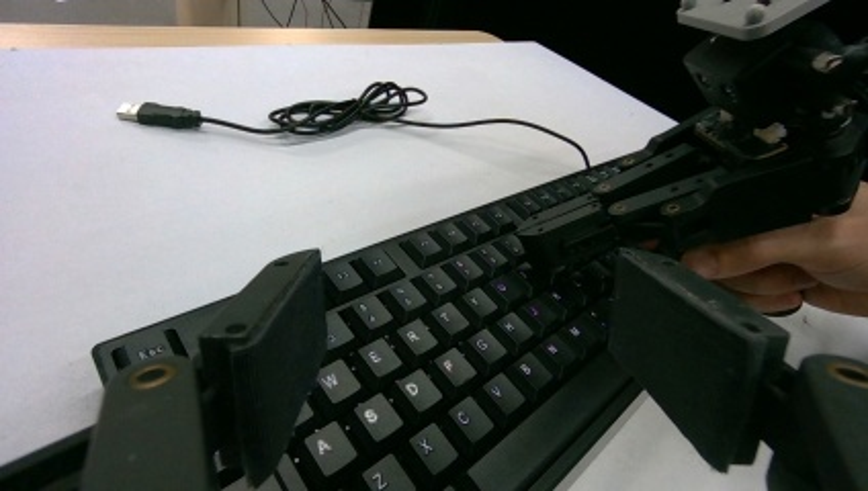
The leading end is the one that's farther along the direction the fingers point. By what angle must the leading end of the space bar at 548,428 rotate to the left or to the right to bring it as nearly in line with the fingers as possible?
turn it left by 49 degrees
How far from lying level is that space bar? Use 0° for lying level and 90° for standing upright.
0 degrees
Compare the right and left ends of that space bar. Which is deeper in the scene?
right
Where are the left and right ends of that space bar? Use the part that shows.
476,490 and 619,368
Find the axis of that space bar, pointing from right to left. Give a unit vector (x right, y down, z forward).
(-0.76, 0.27, -0.60)
